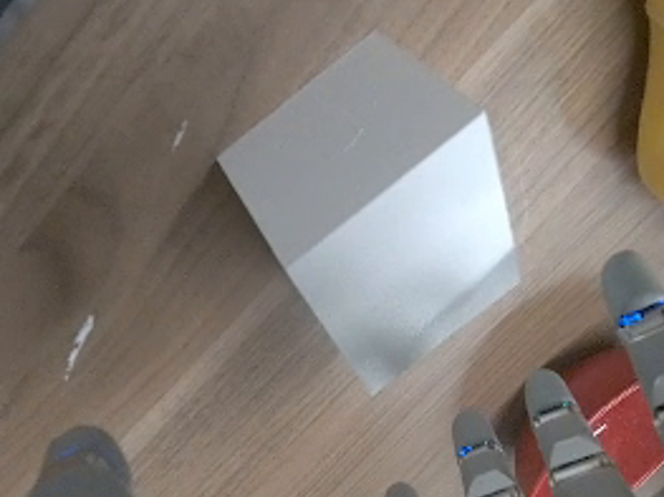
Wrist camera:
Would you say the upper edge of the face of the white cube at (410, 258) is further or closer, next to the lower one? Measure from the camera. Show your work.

Normal (right, down, forward): [0.39, 0.48, -0.78]
Result: Closer.

